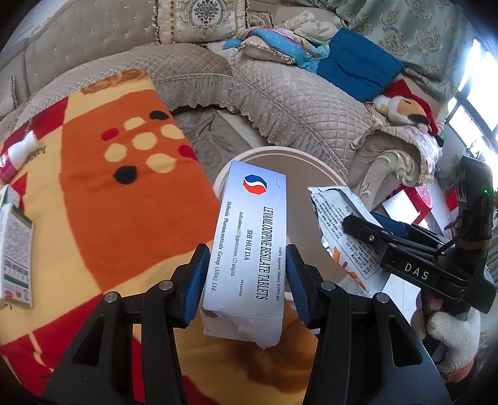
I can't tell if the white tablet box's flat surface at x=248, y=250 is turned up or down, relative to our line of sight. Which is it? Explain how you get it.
Normal (right, down, forward): [0.23, -0.51, -0.83]
Result: Up.
